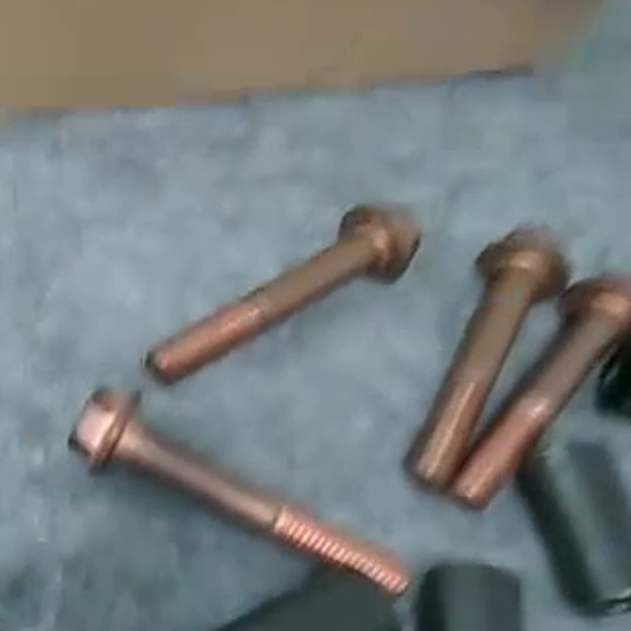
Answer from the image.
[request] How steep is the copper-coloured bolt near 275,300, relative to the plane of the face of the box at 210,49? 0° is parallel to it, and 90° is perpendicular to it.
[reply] 22°.
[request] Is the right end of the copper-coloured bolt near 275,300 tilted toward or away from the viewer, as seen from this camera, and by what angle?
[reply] 34° away from the viewer.
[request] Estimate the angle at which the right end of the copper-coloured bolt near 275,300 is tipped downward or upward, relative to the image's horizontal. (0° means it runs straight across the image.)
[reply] 30° upward.
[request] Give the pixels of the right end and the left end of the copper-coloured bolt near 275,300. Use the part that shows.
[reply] 415,220 and 149,371
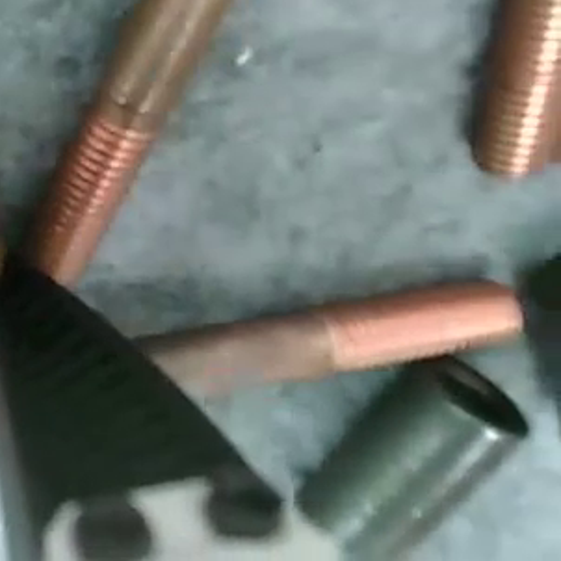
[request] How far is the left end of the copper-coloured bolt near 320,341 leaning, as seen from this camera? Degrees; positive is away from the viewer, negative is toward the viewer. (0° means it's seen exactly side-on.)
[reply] -22
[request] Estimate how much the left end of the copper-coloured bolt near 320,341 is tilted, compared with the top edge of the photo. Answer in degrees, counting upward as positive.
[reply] -10
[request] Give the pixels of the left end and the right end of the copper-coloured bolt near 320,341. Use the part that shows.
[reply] 144,371 and 519,306
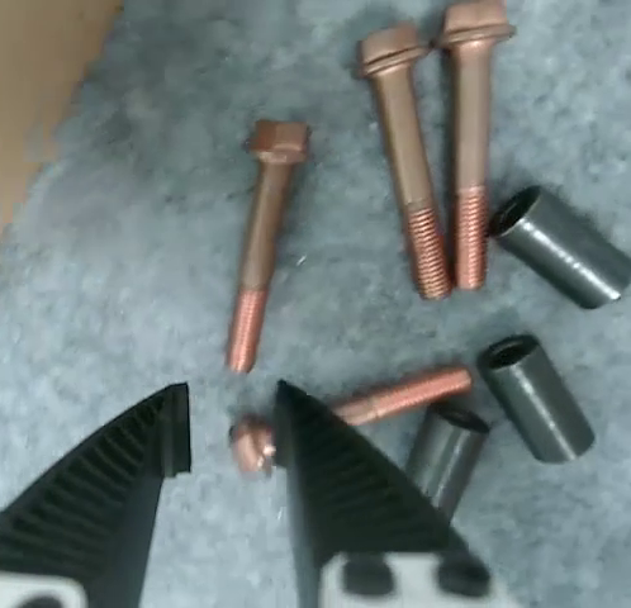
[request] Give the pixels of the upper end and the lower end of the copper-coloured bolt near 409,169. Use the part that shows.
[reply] 380,30 and 437,298
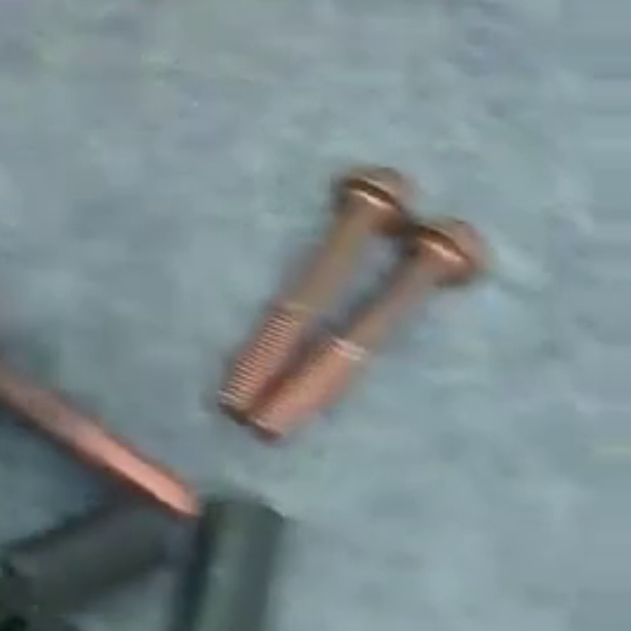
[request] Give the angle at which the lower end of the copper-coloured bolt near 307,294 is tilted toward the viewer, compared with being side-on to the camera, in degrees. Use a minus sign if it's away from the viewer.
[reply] 28
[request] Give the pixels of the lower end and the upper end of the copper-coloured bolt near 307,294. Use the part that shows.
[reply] 224,410 and 395,171
